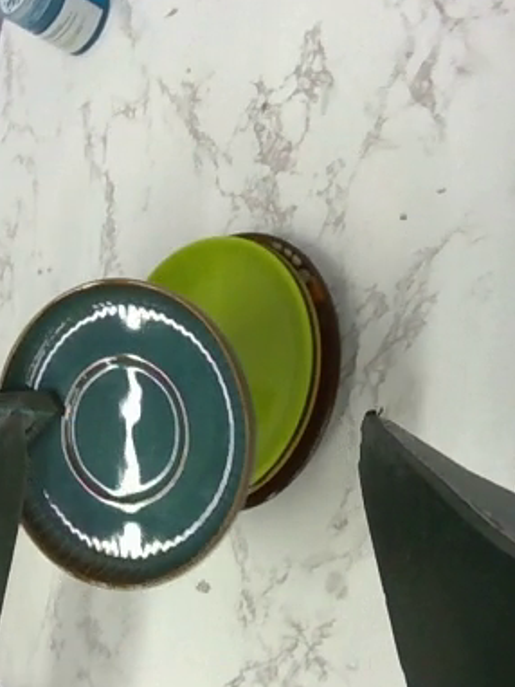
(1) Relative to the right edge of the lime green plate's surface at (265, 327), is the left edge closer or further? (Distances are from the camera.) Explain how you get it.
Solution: Normal (right, down, forward): [-0.72, -0.12, -0.68]
Result: further
